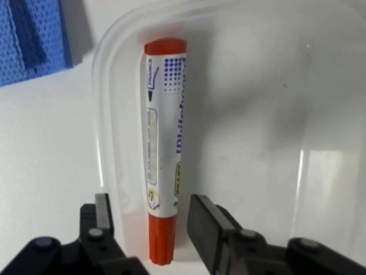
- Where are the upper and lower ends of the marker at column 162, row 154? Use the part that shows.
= column 165, row 38 and column 159, row 264
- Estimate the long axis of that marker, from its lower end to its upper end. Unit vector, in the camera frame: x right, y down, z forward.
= x=0.03, y=-0.95, z=-0.33
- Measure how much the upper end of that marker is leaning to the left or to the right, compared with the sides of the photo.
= 1 deg right
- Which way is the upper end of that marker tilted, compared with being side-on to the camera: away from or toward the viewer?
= Toward
